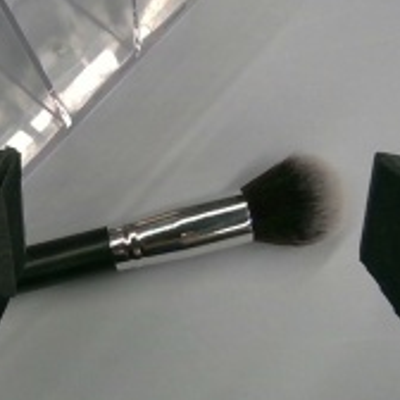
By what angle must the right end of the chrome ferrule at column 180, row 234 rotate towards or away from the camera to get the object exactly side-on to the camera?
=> 0 degrees
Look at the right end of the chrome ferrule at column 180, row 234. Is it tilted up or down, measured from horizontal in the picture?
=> Up
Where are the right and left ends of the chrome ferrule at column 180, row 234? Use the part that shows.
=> column 250, row 217 and column 111, row 251
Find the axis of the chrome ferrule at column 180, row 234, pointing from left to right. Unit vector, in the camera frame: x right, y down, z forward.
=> (0.97, -0.25, 0.05)
